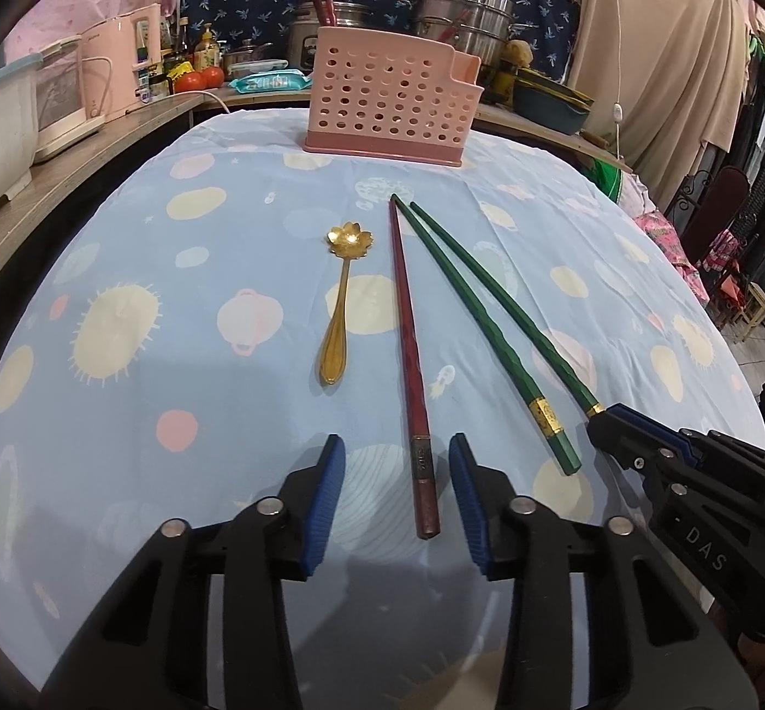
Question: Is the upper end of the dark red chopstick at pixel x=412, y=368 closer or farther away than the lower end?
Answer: farther away

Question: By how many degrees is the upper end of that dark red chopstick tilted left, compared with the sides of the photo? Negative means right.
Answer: 6

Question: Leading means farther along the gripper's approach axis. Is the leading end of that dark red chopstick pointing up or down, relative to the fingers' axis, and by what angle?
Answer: up by 37 degrees

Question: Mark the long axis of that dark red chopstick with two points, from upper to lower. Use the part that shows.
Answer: x=391, y=196 and x=430, y=539

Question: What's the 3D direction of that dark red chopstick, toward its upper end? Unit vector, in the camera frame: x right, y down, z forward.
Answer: [-0.04, -0.80, 0.60]

